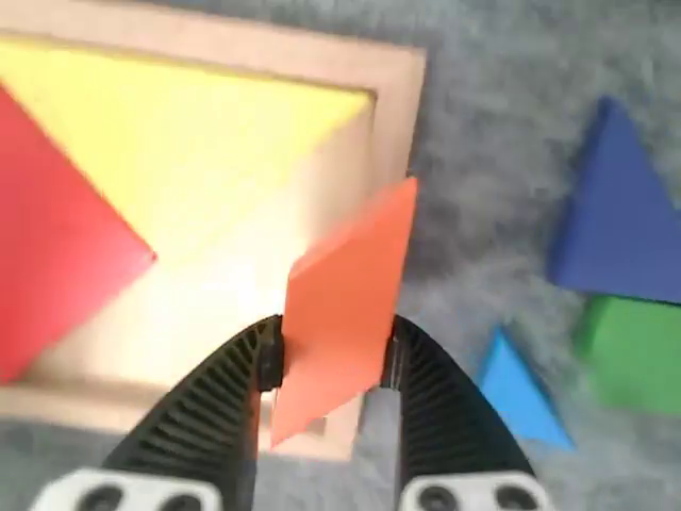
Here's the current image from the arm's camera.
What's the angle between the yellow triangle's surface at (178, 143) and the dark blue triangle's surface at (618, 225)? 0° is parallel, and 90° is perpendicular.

3 deg

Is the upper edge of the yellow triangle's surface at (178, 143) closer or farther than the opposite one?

Closer

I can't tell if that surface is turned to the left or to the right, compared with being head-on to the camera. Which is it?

Left

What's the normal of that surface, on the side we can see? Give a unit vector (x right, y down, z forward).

[-0.11, 0.39, -0.91]

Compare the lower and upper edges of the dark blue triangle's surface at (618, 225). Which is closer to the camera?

Upper

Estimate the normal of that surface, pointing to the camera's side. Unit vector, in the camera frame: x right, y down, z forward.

[-0.10, 0.34, -0.93]

